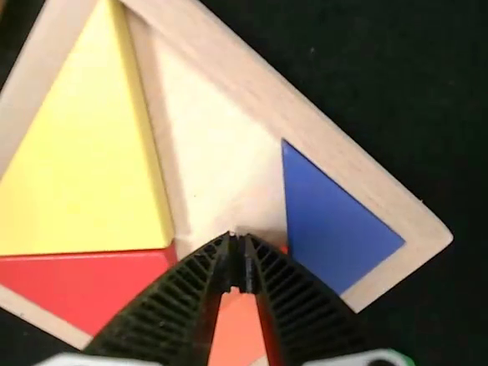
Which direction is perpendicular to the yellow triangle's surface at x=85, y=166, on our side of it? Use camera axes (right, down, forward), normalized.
[-0.08, 0.43, -0.90]
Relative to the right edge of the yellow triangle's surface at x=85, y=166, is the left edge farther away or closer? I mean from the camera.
Farther away
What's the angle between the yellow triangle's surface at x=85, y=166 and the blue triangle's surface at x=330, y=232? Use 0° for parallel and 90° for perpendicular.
3 degrees
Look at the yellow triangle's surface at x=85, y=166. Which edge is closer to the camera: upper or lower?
Upper
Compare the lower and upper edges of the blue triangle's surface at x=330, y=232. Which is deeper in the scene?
Lower
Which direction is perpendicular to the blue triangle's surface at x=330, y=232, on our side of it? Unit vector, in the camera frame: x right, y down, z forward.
[-0.12, 0.44, -0.89]
